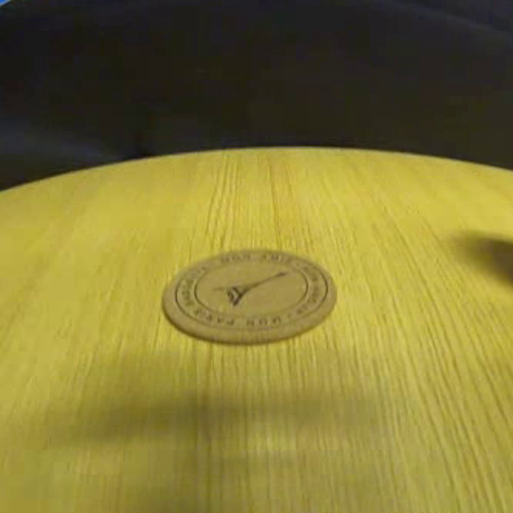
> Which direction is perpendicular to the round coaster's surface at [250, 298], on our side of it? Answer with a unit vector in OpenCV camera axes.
[-0.02, -0.85, -0.52]
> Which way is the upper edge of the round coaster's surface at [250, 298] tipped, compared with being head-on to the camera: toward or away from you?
away from me
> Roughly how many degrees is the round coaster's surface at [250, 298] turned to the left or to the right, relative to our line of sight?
to the left by 3 deg
